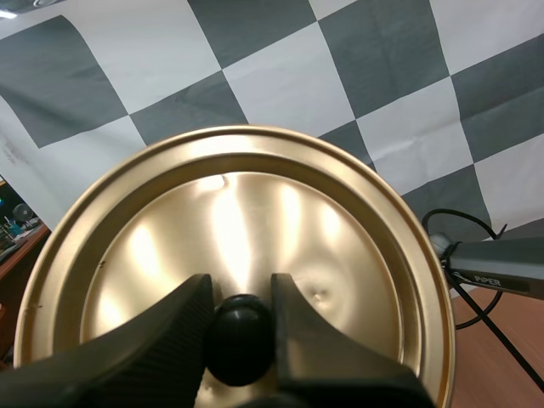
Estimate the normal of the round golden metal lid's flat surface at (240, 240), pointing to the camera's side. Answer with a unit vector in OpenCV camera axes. [0.01, -0.16, -0.99]
